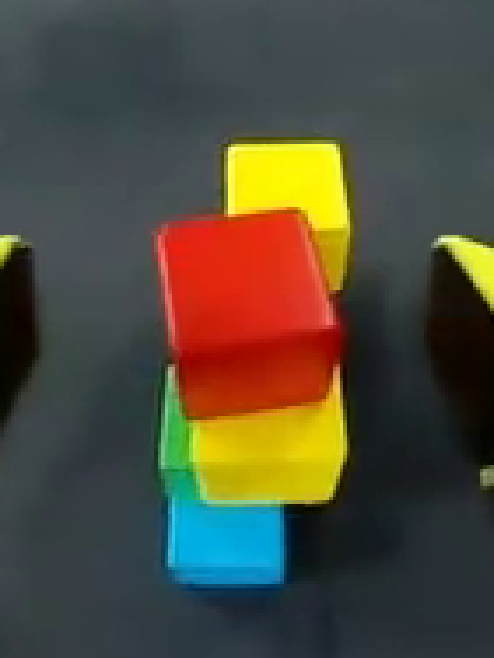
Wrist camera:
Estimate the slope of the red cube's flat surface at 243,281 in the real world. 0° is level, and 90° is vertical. 1 deg
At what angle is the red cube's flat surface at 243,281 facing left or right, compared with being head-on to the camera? Left by 3 deg
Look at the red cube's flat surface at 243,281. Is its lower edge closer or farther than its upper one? Closer
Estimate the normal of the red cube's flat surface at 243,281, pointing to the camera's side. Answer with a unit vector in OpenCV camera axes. (-0.05, -0.48, -0.87)
